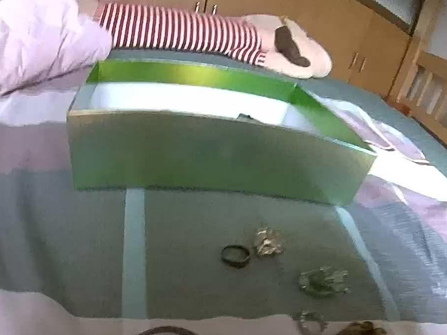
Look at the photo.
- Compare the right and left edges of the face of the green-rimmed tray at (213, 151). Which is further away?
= The right edge.
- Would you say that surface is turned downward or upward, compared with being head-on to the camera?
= Downward.
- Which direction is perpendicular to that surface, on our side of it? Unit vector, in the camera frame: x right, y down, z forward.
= x=0.21, y=0.54, z=-0.81
